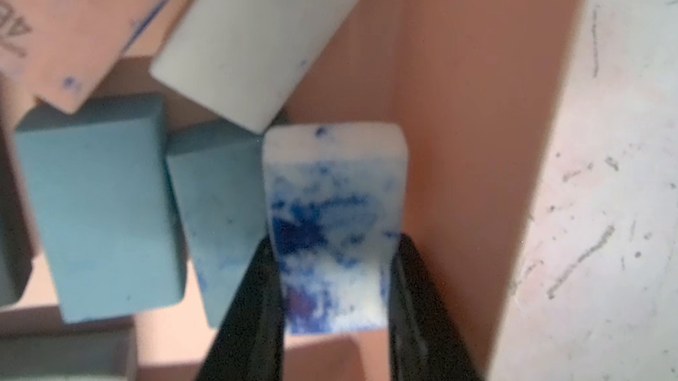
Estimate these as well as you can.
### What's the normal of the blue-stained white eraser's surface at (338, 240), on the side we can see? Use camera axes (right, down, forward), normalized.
[0.07, 0.63, -0.78]

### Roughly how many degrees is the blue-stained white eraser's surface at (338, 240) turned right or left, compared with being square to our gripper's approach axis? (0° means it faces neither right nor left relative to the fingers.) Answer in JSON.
{"direction": "right", "degrees": 3}

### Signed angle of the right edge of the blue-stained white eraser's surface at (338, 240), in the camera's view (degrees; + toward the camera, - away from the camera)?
-6

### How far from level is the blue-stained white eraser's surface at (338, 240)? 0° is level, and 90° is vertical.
8°.

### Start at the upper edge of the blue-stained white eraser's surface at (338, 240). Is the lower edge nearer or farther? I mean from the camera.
Farther.

